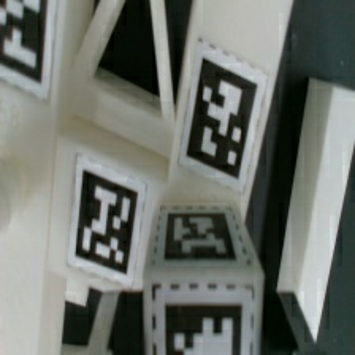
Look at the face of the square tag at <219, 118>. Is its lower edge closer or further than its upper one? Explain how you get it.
Normal (right, down, forward): [0.03, 0.30, -0.95]
Result: Further.
